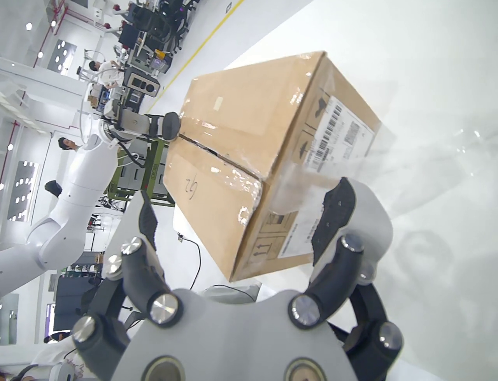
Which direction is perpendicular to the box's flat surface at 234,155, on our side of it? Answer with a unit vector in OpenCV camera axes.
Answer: x=-0.74, y=-0.11, z=-0.66
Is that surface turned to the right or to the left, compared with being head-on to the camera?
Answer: Left
